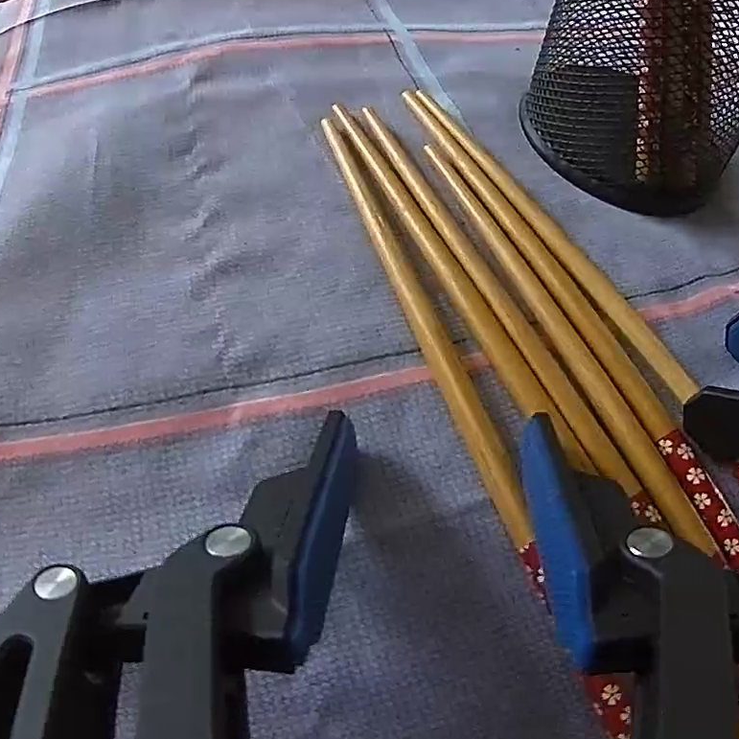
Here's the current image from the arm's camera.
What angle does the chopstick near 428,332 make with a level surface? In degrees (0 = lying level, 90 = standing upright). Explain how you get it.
Ends: upper 325,118; lower 533,544
Axis, lower to upper (right, down, forward): x=-0.34, y=-0.82, z=0.46
Up: x=0.05, y=-0.48, z=-0.88
Result: 2°
